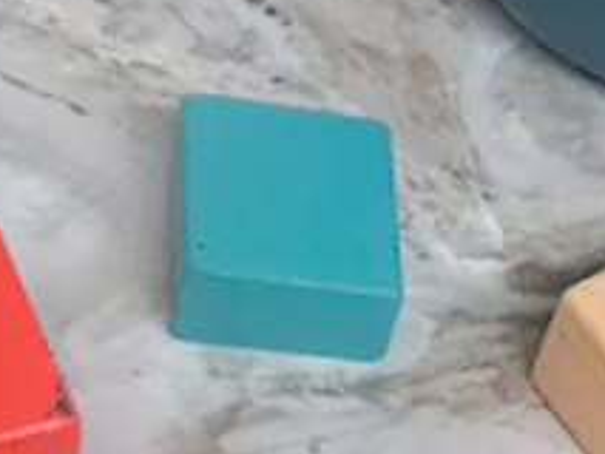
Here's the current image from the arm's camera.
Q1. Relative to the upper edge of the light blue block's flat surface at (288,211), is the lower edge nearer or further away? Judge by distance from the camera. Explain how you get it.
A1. Normal (right, down, forward): (0.19, -0.65, -0.74)
Result: nearer

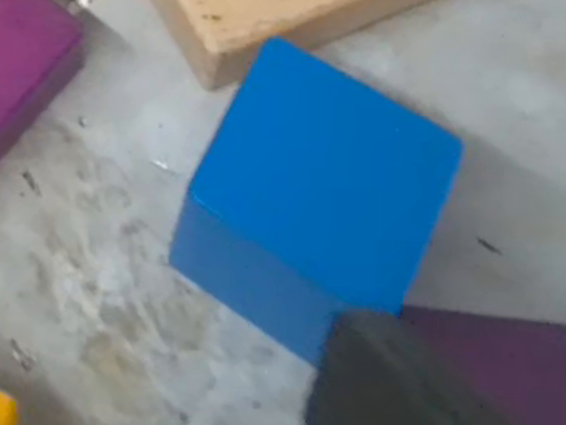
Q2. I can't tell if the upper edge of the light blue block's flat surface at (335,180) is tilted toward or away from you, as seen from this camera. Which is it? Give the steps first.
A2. Normal (right, down, forward): (0.23, -0.31, -0.92)
Result: away from me

